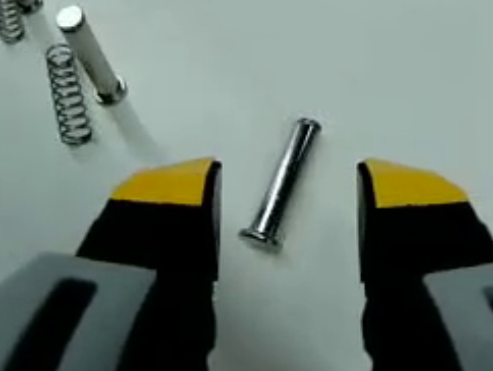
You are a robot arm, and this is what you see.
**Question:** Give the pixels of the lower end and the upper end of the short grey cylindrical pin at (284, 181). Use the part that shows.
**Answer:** (257, 243) and (309, 118)

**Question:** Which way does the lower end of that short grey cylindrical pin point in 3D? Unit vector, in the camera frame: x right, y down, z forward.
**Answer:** x=-0.39, y=0.87, z=-0.32

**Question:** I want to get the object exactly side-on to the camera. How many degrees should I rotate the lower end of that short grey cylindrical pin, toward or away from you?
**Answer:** Turn it away from me by 21 deg

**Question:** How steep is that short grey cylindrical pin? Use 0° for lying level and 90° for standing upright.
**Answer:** 4 deg

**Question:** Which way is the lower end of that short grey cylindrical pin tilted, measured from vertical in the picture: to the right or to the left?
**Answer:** To the left

